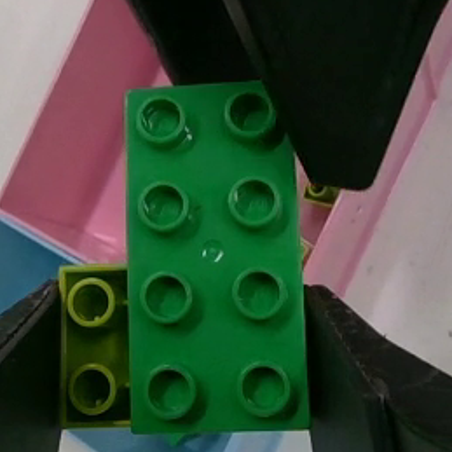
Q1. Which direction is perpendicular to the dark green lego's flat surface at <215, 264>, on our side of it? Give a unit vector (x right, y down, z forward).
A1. (-0.07, -0.18, -0.98)

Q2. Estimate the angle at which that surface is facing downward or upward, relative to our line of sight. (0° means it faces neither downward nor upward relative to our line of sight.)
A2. 7° up

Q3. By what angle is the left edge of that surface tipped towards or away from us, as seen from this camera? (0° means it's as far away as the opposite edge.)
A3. 5° away

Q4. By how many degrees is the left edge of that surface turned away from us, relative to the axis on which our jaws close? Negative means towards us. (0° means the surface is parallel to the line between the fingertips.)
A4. 5

